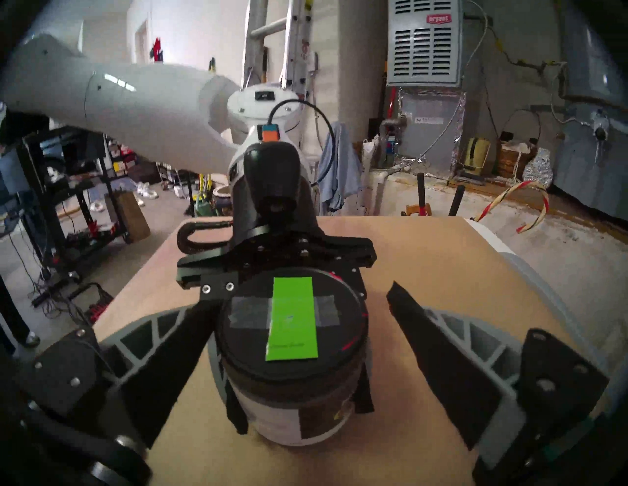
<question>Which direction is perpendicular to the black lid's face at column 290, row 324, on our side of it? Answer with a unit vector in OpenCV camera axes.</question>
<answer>[0.01, -0.79, -0.62]</answer>
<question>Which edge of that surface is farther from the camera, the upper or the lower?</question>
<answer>upper</answer>
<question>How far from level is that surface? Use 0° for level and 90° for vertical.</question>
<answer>6 degrees</answer>
